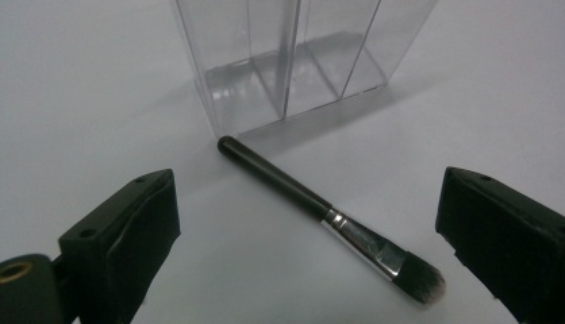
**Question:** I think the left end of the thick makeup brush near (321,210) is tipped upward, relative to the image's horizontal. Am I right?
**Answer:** Yes

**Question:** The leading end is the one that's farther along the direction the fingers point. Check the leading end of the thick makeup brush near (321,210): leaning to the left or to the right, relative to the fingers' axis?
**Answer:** Left

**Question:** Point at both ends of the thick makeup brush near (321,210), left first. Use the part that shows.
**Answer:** (220,138) and (442,295)

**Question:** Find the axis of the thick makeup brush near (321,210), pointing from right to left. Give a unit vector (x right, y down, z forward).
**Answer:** (-0.81, -0.56, 0.19)

